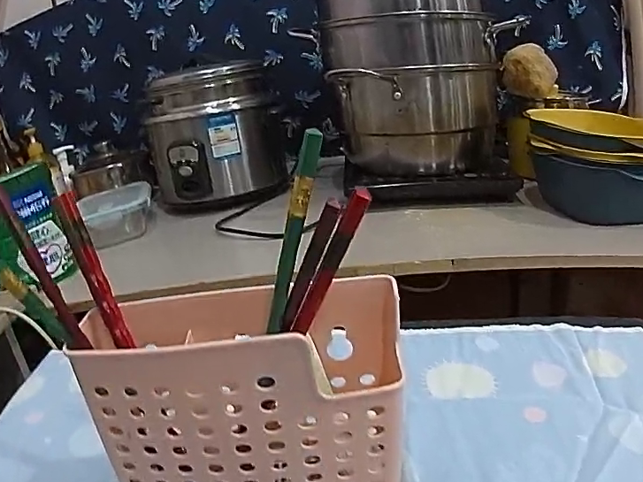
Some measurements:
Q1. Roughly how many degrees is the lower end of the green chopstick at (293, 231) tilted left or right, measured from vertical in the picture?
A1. left by 12°

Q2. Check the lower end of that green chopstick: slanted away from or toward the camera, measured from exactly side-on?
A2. away

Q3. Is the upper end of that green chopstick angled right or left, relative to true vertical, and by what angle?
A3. right by 18°

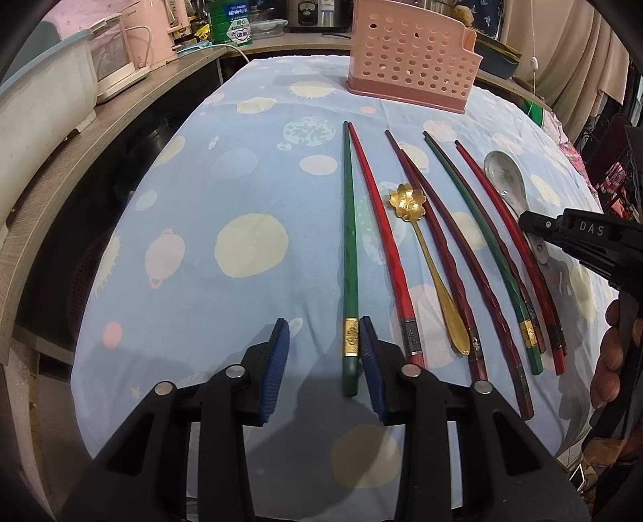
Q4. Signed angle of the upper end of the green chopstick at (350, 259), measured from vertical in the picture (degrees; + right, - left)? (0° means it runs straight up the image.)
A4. -1

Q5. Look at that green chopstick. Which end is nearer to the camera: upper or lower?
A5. lower

